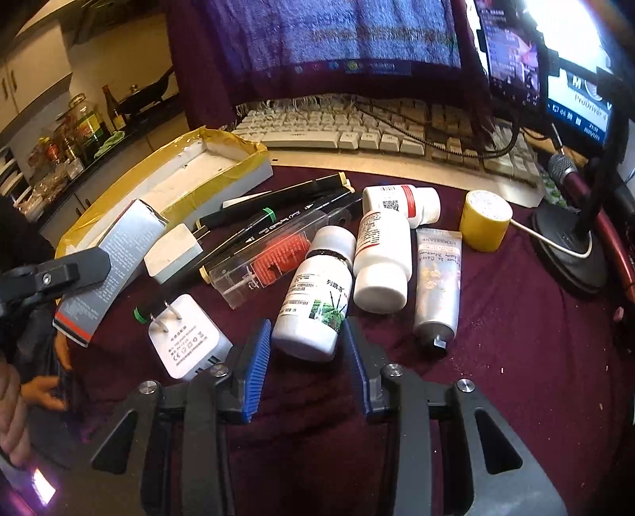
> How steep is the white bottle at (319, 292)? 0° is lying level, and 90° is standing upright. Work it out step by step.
Ends: upper (337, 226); lower (300, 358)
Axis, lower to upper (right, down, forward): (0.23, -0.72, 0.65)
Up: (-0.14, -0.64, -0.76)
Result: 4°
